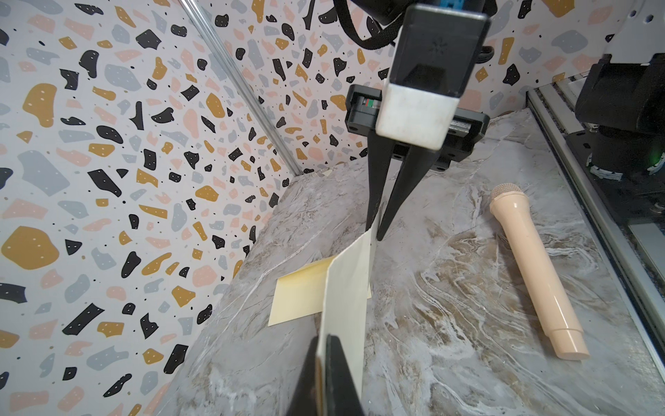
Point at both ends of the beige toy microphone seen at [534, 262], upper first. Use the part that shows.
[500, 184] and [575, 360]

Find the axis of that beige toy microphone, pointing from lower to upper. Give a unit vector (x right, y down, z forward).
[0.19, -0.69, 0.70]

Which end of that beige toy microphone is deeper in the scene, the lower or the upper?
Upper

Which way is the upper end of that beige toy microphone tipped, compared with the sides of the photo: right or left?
Left

